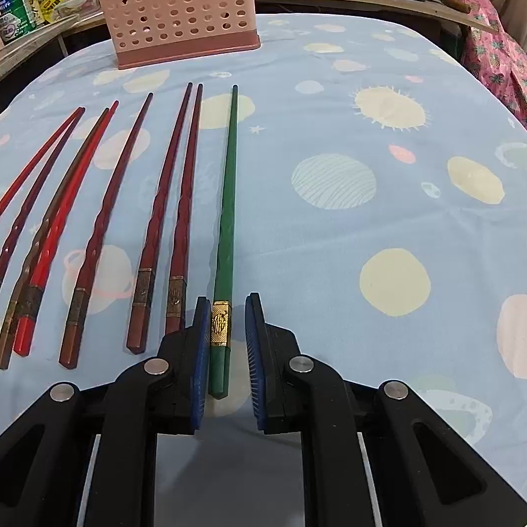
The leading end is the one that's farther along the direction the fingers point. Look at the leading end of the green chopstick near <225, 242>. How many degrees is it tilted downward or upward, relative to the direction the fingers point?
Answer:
37 degrees upward
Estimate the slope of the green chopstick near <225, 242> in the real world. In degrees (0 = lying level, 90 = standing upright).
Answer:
0 degrees
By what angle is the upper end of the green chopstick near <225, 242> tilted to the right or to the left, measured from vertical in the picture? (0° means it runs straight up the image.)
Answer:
3 degrees to the right
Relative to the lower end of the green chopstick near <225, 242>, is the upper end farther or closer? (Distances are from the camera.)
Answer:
Farther
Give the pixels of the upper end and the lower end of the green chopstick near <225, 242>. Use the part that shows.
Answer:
<235, 85> and <216, 398>
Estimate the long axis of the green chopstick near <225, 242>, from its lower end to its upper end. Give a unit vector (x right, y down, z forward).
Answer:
[-0.02, -0.85, 0.53]
